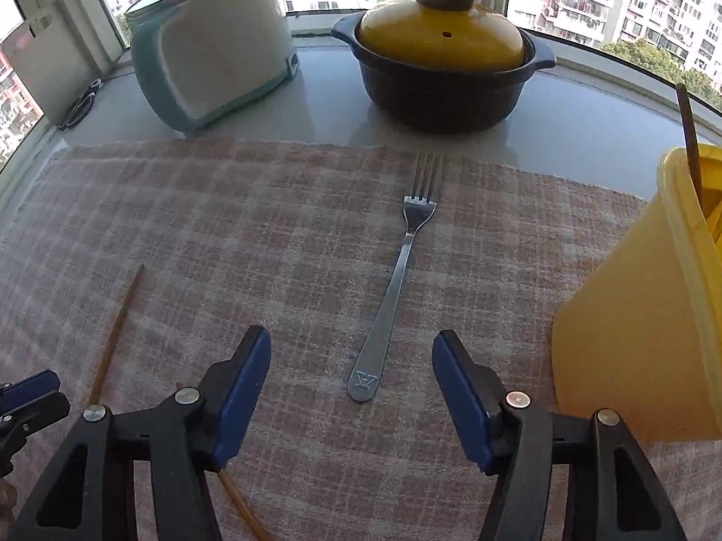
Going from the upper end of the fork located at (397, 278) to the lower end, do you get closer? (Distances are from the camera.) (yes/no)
yes
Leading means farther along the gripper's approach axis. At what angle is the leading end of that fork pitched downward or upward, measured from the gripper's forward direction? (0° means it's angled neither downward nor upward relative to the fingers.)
48° up
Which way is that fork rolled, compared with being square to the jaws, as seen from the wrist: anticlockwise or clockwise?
clockwise
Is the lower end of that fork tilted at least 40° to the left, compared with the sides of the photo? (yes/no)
no
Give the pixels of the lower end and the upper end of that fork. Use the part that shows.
(356, 400) and (433, 153)
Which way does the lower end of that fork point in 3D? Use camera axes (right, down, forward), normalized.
x=-0.32, y=0.86, z=-0.39
